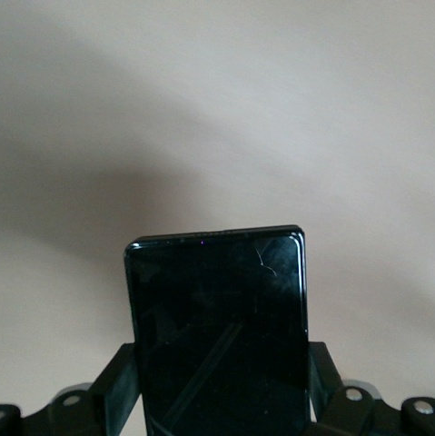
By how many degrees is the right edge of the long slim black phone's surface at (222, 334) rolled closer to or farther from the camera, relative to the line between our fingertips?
Farther by 2 deg
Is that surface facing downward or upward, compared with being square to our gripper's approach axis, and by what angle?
Down by 1 deg
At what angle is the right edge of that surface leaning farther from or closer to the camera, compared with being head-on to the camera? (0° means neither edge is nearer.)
Closer by 2 deg
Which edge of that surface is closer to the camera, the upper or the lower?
Upper
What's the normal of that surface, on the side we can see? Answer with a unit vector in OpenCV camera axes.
x=-0.04, y=0.10, z=-0.99
